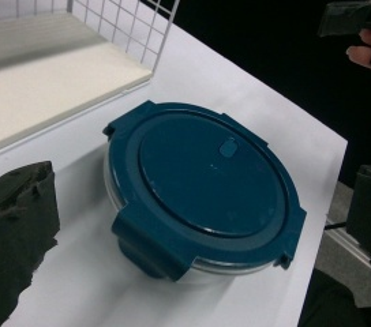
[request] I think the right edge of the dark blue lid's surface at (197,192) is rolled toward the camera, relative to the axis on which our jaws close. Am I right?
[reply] no
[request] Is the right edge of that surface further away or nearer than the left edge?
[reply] further away
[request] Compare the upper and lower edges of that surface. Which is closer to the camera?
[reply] the lower edge
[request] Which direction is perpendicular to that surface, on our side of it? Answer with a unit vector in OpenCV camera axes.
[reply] (0.37, -0.63, -0.68)
